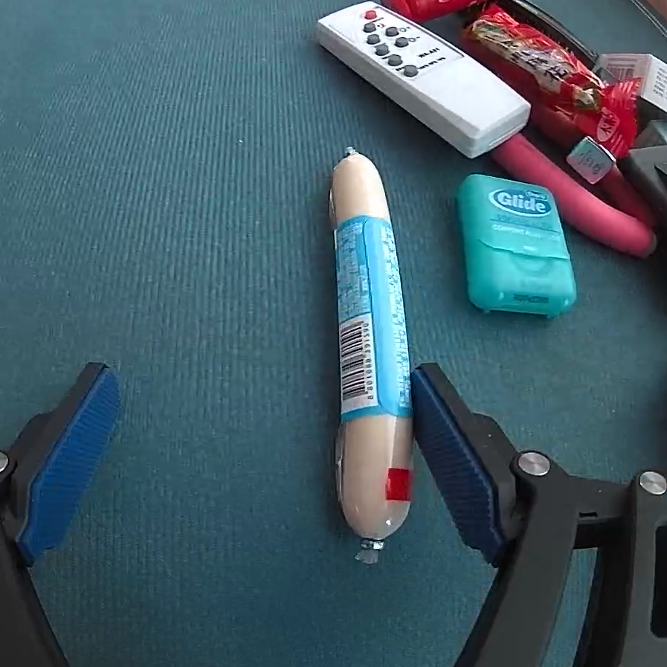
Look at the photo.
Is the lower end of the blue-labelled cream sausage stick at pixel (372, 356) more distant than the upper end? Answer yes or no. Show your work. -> Ends: lower (370, 563); upper (357, 148)
Axis, upper to lower (right, down, forward): (0.01, 0.93, -0.38)
Result: no
